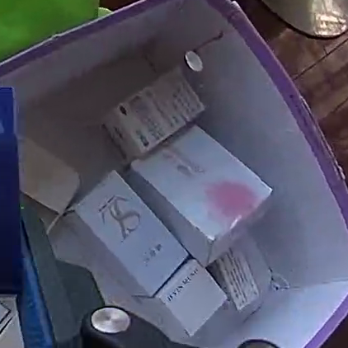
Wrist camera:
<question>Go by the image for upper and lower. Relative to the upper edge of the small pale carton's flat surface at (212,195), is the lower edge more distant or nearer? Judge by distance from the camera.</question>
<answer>Nearer</answer>
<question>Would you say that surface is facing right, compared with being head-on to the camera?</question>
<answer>Yes</answer>
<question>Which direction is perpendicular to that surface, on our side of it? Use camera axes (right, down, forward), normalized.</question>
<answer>(0.08, -0.58, -0.81)</answer>
